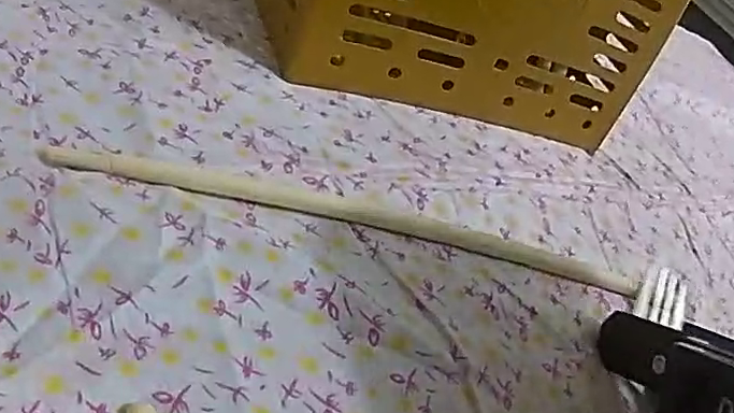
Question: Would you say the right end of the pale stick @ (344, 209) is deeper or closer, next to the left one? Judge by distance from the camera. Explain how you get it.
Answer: Ends: right (638, 291); left (40, 153)
Axis, left to right (right, down, forward): [0.91, 0.20, 0.37]
Result: Deeper

